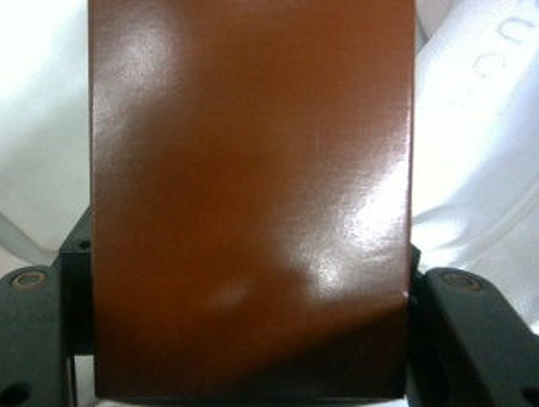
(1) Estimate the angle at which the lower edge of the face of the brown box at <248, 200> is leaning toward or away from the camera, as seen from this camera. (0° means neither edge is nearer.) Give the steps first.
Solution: Normal (right, down, forward): (0.16, 0.05, -0.99)
Result: away by 2°
